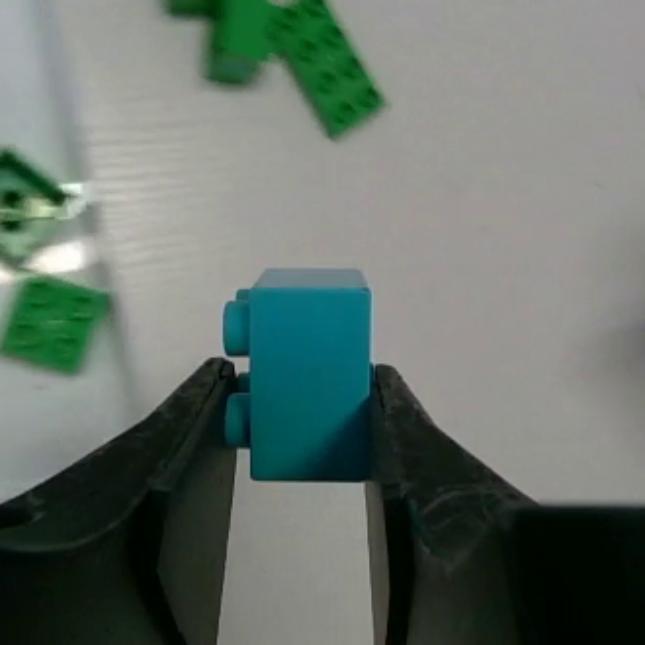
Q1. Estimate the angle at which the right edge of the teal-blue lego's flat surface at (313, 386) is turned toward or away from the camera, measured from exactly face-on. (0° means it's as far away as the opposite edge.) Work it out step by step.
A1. Normal (right, down, forward): [0.08, 0.21, -0.98]
Result: 4 degrees away

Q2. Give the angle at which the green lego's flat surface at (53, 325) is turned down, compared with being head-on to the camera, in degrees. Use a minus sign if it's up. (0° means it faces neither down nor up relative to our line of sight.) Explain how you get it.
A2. Normal (right, down, forward): [0.33, 0.02, -0.94]
Result: 1

